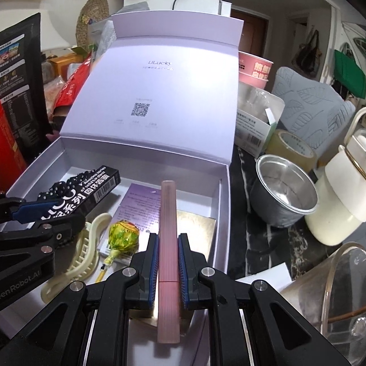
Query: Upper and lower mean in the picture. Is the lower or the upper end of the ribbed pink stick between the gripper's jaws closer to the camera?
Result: Lower
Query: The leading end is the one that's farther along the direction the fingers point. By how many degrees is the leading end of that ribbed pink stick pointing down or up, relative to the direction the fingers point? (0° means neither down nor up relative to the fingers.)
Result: Up by 29 degrees
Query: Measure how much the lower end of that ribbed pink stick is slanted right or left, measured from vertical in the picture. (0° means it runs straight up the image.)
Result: 0 degrees
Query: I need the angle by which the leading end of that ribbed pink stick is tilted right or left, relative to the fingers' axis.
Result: 0 degrees
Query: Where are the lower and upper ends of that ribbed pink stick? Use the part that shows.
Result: (168, 344) and (168, 180)
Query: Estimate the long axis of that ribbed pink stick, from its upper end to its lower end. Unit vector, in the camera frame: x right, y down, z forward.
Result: [0.06, 0.65, -0.76]
